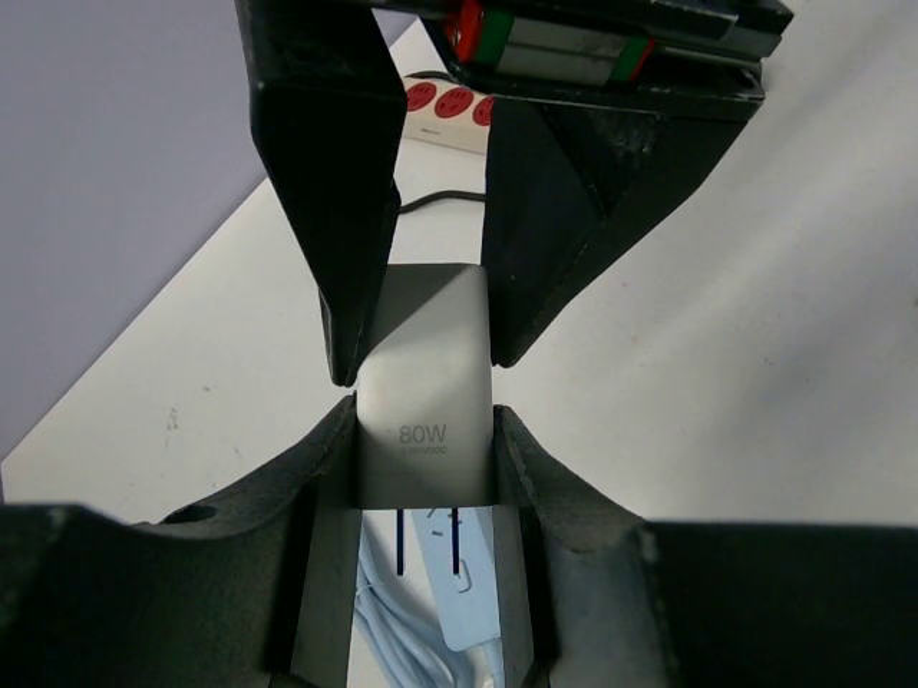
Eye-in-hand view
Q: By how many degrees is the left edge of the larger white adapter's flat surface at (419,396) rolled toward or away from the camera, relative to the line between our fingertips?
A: 1 deg away from the camera
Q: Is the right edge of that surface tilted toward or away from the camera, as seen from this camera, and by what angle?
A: 5 deg toward the camera
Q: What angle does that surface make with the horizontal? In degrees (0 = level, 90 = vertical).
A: 28 deg
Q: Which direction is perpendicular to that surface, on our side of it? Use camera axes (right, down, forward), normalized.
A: [-0.02, -0.20, -0.98]
